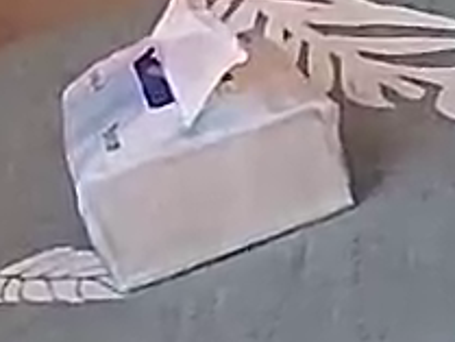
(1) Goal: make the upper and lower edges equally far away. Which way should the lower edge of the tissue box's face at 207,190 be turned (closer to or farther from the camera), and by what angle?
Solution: turn it 15° closer to the camera
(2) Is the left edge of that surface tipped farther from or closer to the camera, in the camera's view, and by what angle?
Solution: 7° closer to the camera
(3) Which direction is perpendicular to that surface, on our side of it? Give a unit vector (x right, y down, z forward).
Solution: [0.13, 0.25, -0.96]
